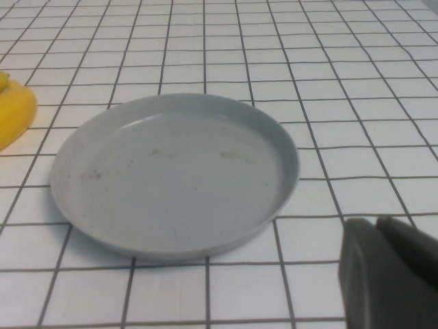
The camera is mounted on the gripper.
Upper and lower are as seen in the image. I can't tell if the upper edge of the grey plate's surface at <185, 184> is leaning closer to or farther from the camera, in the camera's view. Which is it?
farther
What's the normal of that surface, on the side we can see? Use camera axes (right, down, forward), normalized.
[0.00, -0.75, -0.66]
